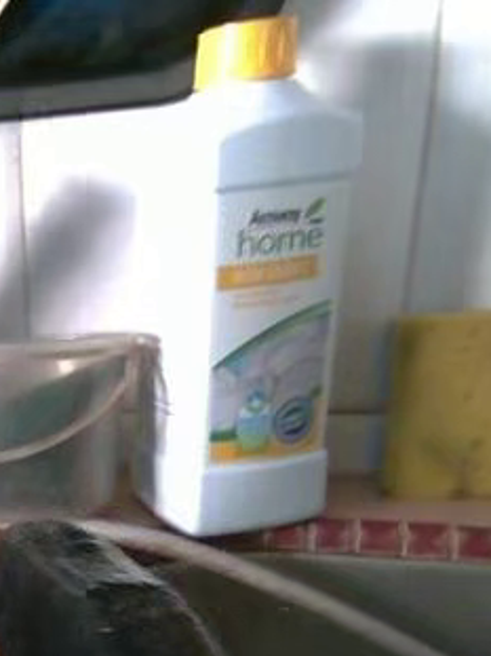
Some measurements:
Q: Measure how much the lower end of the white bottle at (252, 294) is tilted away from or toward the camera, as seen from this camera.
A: 7° away from the camera
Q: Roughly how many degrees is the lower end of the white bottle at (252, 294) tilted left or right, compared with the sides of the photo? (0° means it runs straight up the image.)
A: 6° left
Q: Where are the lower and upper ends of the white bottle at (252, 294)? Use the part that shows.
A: (228, 537) and (280, 16)
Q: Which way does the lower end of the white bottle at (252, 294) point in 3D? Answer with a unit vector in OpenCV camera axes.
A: x=-0.05, y=0.99, z=0.14
